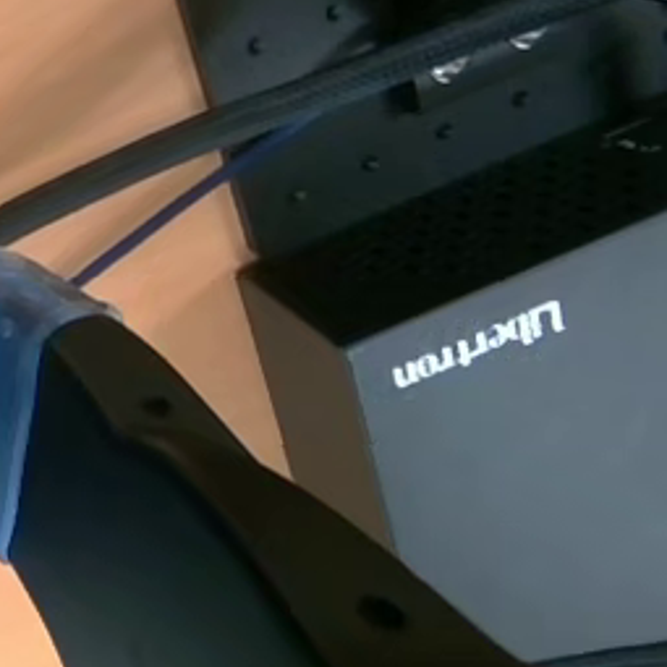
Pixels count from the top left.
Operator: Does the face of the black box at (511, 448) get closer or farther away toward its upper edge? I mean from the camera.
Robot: closer
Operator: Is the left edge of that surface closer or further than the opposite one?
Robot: closer
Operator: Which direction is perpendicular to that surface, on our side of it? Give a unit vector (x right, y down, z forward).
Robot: (0.50, 0.35, -0.79)
